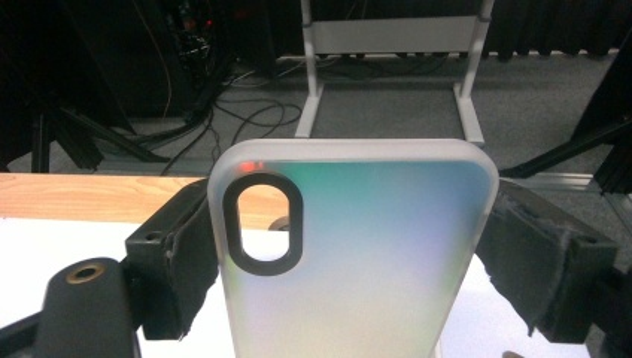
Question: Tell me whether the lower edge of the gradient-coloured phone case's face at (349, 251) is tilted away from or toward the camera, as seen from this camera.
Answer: Away from the camera.

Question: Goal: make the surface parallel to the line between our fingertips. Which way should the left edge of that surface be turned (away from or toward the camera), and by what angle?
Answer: Turn it 3° away from the camera.

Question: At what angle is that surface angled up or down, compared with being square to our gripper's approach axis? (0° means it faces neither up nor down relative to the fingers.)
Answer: 10° down.

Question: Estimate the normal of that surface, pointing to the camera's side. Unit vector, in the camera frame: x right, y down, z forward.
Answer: x=0.05, y=0.47, z=-0.88

